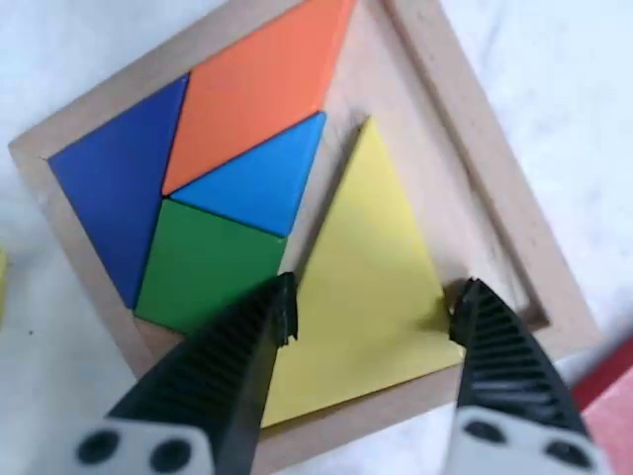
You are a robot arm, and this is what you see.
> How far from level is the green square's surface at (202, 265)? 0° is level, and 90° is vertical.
0 degrees
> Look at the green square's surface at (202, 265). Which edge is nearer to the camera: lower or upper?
the upper edge
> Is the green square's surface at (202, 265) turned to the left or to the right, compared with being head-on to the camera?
to the left
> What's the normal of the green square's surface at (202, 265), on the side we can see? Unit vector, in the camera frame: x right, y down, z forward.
x=-0.13, y=0.16, z=-0.98
